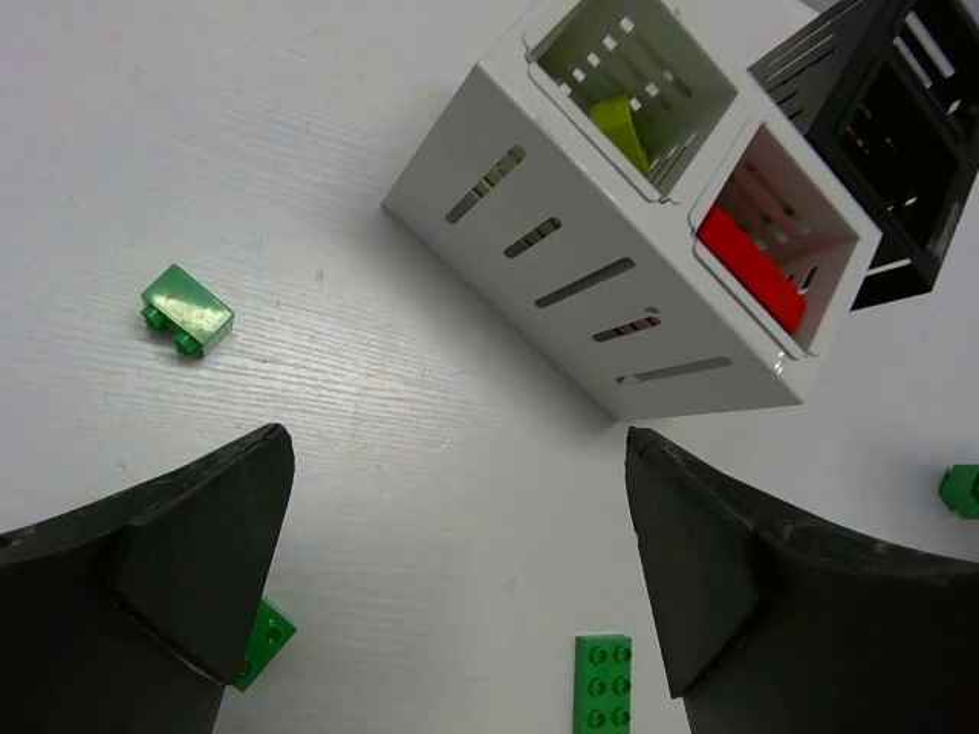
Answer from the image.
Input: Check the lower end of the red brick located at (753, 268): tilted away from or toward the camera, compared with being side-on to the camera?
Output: Away from the camera.
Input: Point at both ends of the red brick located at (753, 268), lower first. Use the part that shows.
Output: (804, 324) and (703, 214)
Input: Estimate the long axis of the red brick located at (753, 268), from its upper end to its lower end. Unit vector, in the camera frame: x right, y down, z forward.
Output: (0.73, 0.64, 0.24)
